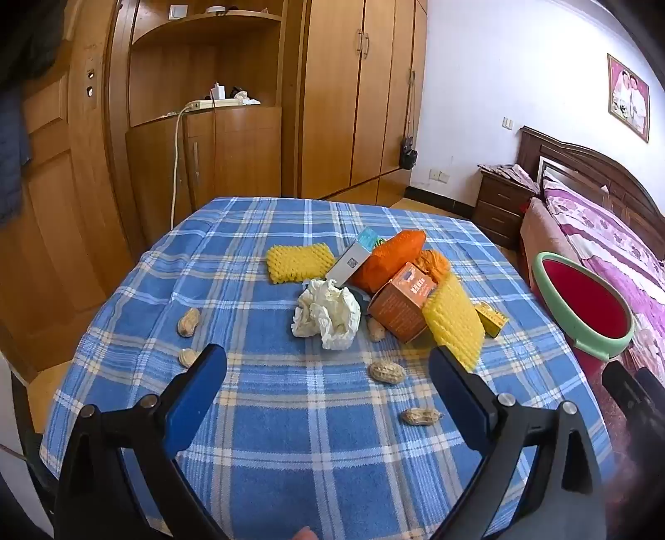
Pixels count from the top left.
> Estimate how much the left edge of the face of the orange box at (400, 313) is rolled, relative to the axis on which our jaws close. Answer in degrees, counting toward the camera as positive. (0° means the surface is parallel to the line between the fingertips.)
-36
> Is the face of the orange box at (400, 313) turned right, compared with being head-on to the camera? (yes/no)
No.
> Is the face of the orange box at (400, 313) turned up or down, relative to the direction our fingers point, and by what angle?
Down by 16 degrees.
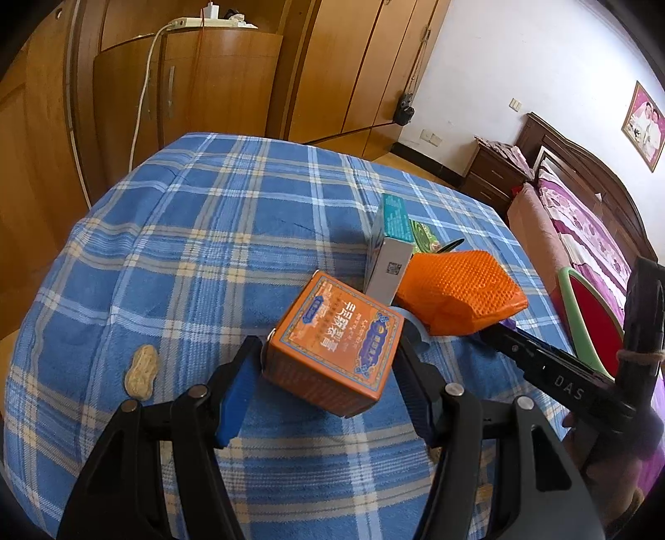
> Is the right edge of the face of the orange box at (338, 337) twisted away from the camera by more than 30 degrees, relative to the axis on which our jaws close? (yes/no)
No.
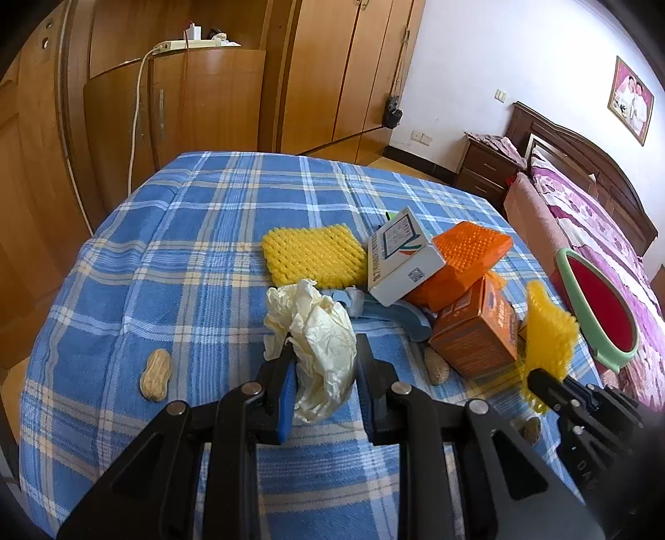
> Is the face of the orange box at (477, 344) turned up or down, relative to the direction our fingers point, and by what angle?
Down by 23 degrees.
